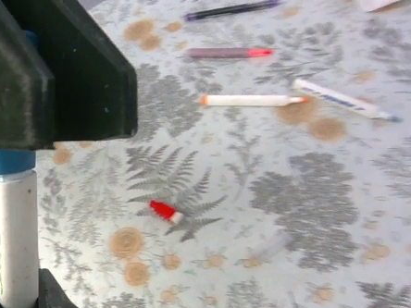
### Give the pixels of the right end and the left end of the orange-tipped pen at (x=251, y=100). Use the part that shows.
(x=308, y=100) and (x=200, y=100)

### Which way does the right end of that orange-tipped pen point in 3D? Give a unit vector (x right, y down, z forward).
[0.96, 0.11, -0.24]

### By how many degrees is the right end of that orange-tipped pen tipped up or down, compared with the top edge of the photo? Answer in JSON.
{"direction": "none", "degrees": 0}

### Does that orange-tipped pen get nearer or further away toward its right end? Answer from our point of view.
Nearer

